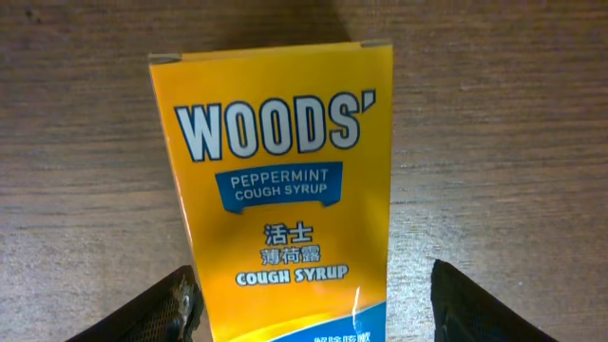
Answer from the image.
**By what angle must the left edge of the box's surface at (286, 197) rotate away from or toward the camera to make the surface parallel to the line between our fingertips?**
turn it 4° away from the camera

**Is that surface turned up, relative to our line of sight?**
no

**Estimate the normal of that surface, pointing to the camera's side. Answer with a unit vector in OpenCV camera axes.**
x=0.07, y=0.31, z=-0.95

